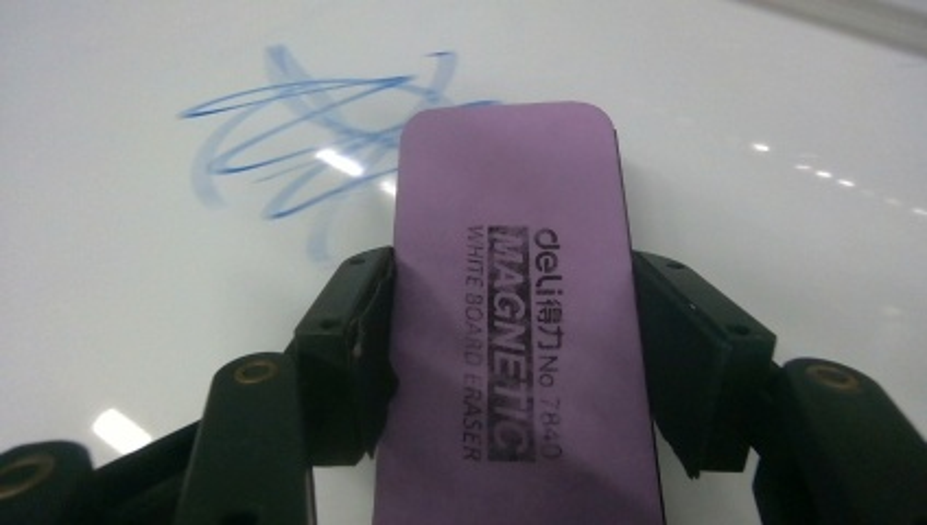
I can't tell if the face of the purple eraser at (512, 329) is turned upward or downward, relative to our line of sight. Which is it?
upward

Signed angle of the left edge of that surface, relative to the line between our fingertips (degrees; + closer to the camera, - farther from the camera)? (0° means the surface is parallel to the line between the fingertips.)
-5

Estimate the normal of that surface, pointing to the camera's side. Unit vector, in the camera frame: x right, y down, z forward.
[-0.08, -0.30, -0.95]

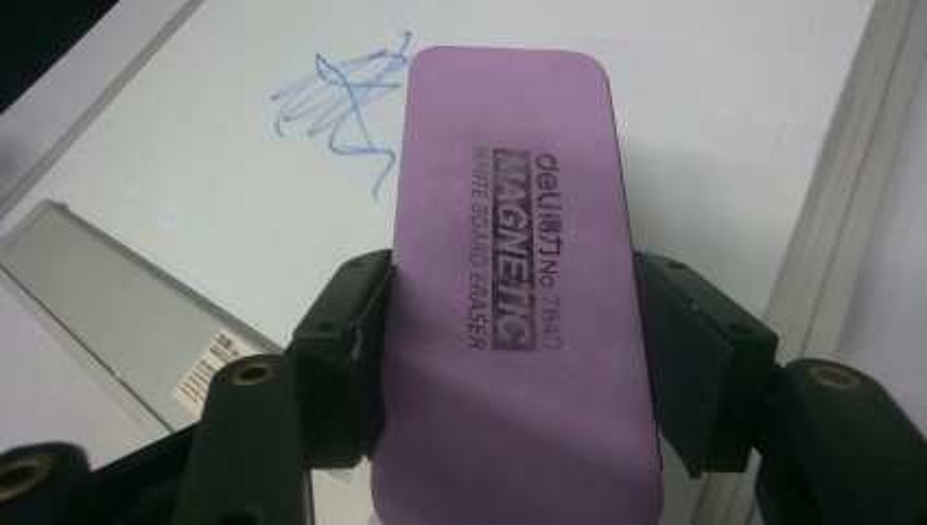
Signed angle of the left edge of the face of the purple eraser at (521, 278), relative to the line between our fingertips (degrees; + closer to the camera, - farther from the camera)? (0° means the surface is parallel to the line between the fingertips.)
-2

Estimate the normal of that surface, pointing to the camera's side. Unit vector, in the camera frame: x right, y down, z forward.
[-0.03, -0.39, -0.92]

